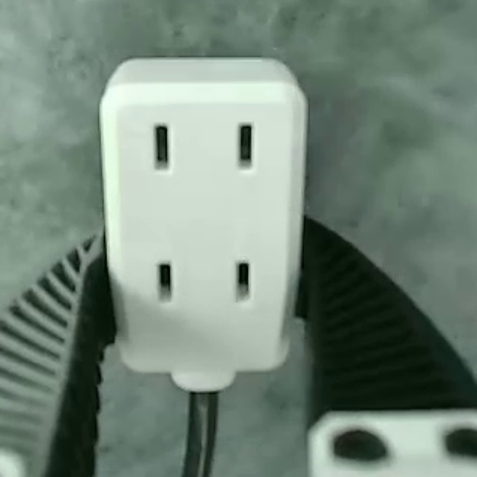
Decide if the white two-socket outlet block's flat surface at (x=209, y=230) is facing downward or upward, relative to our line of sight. downward
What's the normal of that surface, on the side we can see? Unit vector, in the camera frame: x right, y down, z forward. (0.01, 0.45, -0.89)
